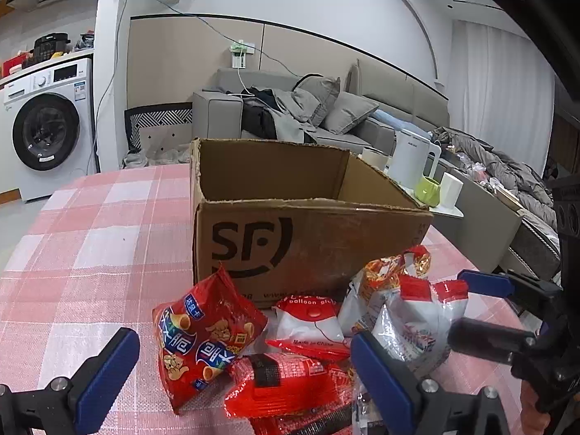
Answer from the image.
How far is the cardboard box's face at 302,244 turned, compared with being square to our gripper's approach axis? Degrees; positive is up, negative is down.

-24

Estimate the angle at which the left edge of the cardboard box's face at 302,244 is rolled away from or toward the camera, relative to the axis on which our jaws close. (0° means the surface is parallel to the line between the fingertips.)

Toward the camera by 8 degrees

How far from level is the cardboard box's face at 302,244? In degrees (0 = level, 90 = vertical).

90 degrees

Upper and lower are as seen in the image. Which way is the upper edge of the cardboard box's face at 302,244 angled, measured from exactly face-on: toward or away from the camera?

Toward the camera

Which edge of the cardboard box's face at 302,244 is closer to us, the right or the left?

The left edge

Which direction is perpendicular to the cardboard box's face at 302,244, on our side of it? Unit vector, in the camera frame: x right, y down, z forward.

[0.28, 0.50, -0.82]

